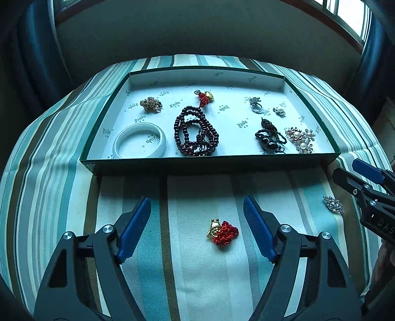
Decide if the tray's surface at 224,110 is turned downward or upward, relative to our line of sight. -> up
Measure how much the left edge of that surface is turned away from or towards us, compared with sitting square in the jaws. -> 0 degrees
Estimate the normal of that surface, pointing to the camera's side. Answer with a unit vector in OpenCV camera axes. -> [0.02, -0.55, -0.83]
